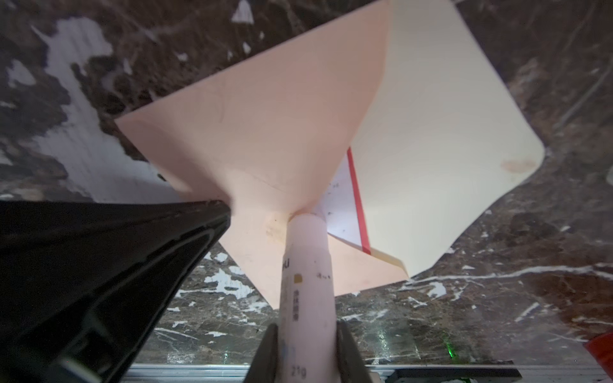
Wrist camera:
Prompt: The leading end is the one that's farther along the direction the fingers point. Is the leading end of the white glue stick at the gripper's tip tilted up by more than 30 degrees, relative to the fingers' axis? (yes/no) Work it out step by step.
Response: Ends: upper x=307, y=213; lower x=308, y=382
Axis, lower to upper (right, down, forward): [0.00, -0.69, 0.72]
Fingers: [-0.02, -0.45, 0.89]
Result: No

